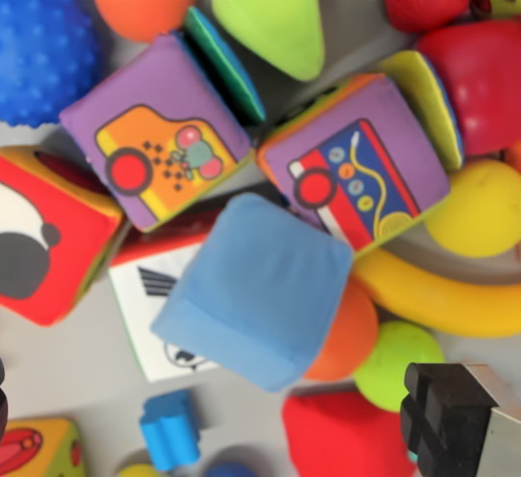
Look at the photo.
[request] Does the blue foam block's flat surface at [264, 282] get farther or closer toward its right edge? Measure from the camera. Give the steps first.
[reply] Normal (right, down, forward): x=0.28, y=-0.27, z=-0.92
Result: farther
